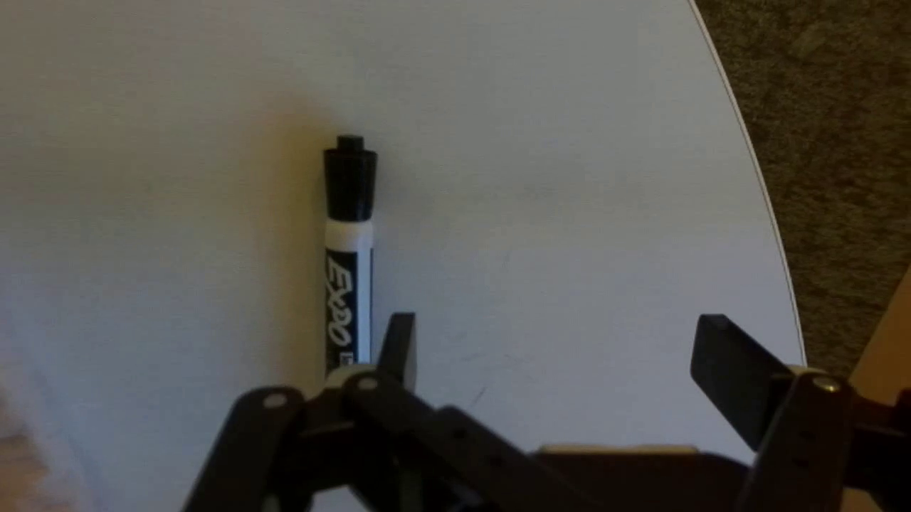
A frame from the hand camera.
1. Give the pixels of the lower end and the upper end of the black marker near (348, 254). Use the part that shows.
(348, 372) and (348, 135)
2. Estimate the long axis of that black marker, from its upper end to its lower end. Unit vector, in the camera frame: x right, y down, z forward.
x=-0.06, y=0.95, z=0.30
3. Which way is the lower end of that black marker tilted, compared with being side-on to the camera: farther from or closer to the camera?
farther
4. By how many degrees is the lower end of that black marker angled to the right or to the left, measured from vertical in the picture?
0°
